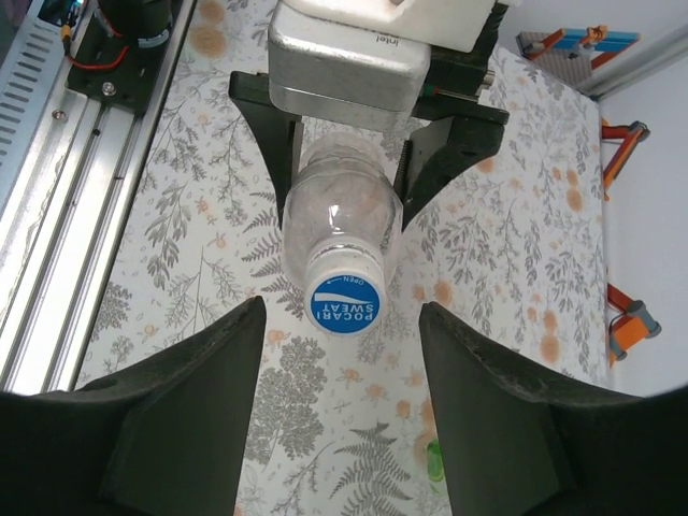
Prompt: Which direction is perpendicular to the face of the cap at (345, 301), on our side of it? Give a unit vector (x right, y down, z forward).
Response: [0.03, 0.40, -0.92]

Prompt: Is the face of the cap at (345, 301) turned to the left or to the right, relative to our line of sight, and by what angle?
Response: right by 2 deg

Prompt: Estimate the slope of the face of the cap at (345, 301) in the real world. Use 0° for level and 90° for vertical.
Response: 42 deg

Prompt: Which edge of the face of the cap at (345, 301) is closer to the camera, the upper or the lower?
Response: upper

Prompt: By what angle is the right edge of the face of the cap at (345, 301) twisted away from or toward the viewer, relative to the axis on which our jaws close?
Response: away by 2 deg

